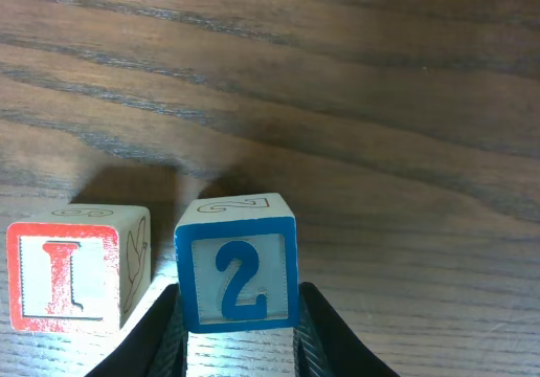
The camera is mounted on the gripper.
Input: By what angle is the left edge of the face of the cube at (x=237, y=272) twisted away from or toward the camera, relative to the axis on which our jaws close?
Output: Away by 1 deg
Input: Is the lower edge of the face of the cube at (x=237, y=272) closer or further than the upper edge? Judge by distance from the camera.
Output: Further
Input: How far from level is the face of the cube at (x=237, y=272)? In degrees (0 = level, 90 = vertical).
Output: 1 deg
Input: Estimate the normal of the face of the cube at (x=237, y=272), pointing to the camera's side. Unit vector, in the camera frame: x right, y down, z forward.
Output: [0.08, 0.12, -0.99]
